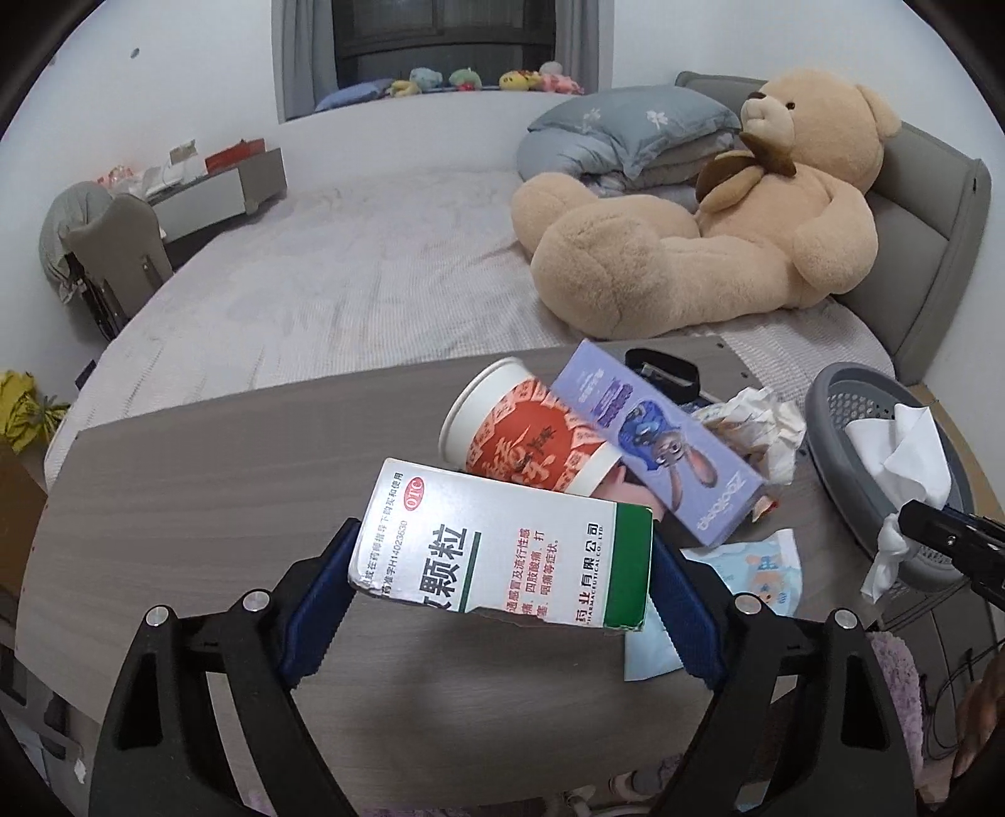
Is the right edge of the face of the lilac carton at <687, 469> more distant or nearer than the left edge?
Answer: nearer
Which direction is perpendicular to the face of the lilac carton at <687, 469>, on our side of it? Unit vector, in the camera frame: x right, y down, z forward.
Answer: (-0.72, -0.23, -0.66)
